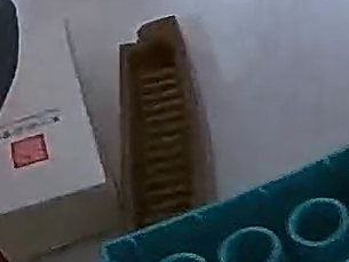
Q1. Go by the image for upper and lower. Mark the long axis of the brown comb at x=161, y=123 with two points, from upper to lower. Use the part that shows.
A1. x=154, y=17 and x=169, y=228

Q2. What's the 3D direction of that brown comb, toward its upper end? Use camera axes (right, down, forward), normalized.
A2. x=-0.07, y=-0.79, z=0.60

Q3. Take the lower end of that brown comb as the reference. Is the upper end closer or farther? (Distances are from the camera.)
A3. Farther.

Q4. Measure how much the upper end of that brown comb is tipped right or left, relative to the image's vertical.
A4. Left by 4 degrees.

